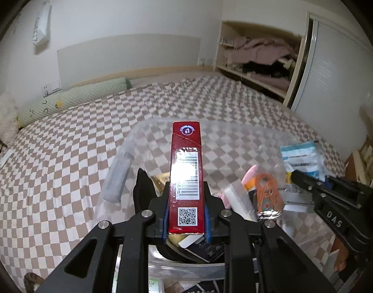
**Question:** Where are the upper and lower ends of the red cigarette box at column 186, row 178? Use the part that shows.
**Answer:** column 185, row 121 and column 187, row 234

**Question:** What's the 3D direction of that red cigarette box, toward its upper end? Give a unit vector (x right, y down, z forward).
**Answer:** x=-0.02, y=-0.85, z=0.53

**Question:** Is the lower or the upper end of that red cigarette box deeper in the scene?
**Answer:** The upper end

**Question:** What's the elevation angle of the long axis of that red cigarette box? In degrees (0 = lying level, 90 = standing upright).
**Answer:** 14°

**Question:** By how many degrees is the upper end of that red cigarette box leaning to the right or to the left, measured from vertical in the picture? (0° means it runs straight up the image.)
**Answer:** 1° to the left

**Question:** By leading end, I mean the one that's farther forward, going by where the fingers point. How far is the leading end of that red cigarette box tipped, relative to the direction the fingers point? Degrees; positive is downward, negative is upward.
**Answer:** -44

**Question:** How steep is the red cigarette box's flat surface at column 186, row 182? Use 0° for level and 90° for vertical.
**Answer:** 16°

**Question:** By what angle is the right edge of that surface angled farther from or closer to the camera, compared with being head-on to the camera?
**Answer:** 0°

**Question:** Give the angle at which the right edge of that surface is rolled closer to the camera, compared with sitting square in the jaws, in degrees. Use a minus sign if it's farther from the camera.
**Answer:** 2

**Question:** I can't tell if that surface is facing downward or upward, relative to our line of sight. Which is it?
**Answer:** Upward

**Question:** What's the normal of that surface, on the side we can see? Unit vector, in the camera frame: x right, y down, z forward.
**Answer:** x=-0.01, y=-0.52, z=-0.85

